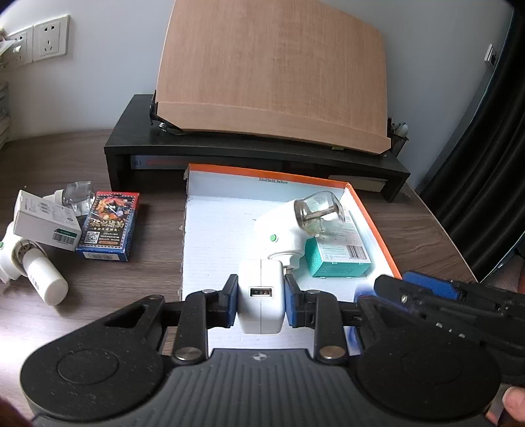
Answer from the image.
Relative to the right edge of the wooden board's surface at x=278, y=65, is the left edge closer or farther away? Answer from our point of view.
Closer
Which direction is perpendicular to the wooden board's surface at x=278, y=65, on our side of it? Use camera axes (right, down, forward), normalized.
x=0.34, y=0.20, z=-0.92
